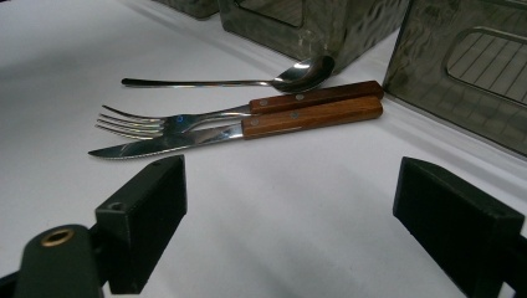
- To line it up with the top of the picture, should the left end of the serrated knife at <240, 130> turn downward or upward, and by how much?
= turn it up by 10 degrees
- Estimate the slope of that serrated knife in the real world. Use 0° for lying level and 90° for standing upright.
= 2 degrees
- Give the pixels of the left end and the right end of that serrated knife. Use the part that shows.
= <90, 158> and <381, 104>
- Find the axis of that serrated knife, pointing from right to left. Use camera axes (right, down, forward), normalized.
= [-0.98, 0.18, 0.00]
